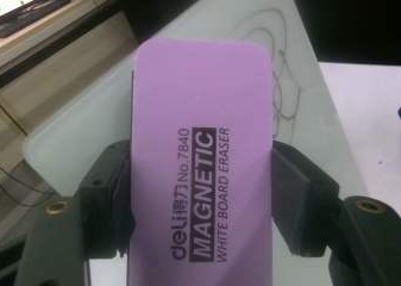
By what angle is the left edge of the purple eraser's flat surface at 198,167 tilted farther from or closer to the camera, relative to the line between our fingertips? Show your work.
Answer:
Normal (right, down, forward): [0.18, -0.06, -0.98]
Line between the fingertips: [0.99, 0.00, 0.11]
Result: Closer by 4 degrees
